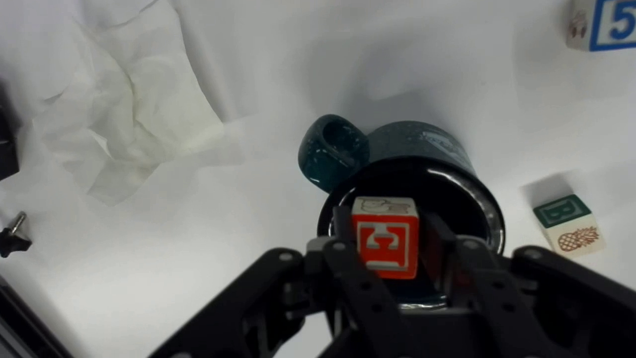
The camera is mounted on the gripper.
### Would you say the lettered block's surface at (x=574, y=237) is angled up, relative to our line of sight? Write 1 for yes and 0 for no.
0

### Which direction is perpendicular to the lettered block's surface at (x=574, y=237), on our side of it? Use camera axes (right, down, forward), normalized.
[-0.22, 0.42, -0.88]

